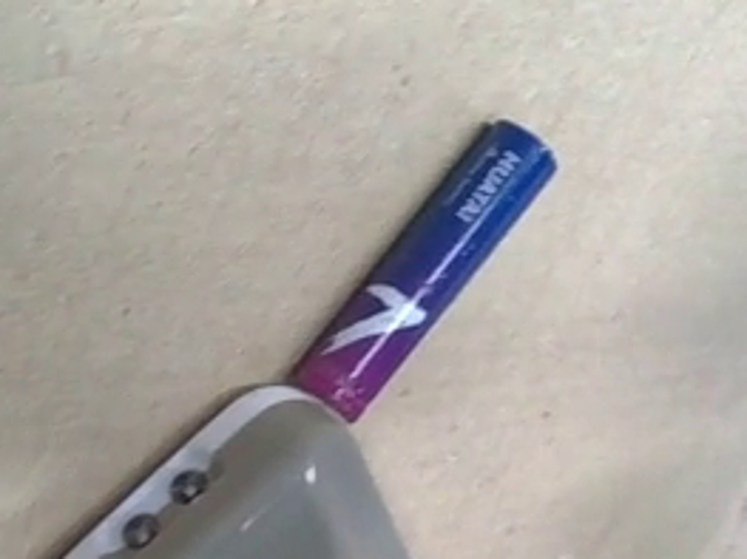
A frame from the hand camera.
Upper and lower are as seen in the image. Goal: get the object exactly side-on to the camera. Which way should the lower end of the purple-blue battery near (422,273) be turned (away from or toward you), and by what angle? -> turn it away from me by 13 deg
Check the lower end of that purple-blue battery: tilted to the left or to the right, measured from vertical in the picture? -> left
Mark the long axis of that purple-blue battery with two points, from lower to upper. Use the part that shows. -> (320,404) and (531,133)
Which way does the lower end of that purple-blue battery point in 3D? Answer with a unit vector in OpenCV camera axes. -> [-0.61, 0.77, -0.20]
